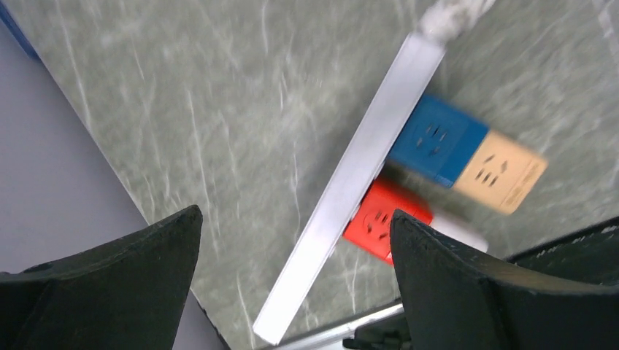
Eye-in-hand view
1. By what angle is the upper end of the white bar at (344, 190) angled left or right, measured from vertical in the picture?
Right by 28°
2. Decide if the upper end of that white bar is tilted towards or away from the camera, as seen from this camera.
Towards the camera
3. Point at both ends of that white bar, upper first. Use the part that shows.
(426, 38) and (263, 339)
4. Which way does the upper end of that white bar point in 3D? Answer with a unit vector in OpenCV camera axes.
x=0.43, y=-0.86, z=-0.26
